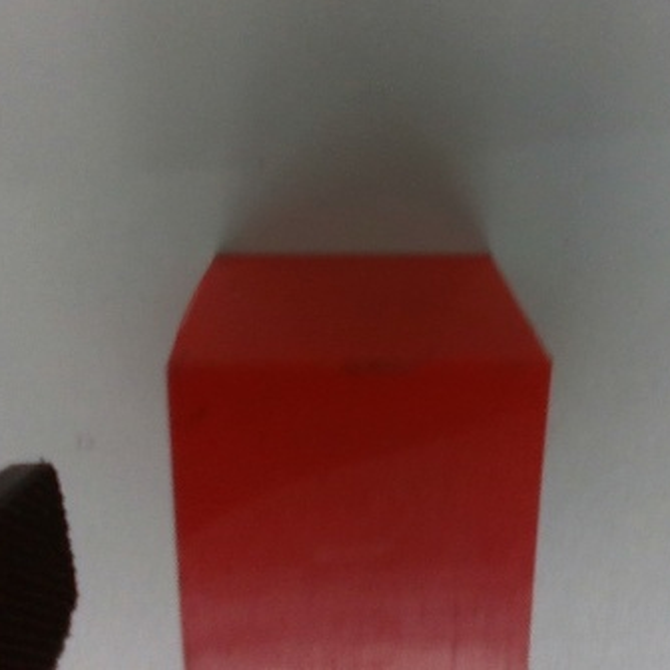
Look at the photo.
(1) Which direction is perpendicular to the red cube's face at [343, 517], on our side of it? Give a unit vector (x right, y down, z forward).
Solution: [0.03, 0.30, -0.95]
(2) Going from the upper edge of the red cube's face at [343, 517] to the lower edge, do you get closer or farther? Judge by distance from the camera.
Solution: Farther.
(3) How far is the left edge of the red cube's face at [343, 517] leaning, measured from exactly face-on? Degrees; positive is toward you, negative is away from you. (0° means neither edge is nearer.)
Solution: 3
